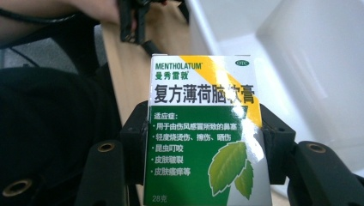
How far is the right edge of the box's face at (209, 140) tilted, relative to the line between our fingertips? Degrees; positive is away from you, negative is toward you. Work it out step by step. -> Normal (right, down, forward): (-0.01, -0.29, -0.96)
Line between the fingertips: (1.00, 0.01, 0.01)
Result: -1
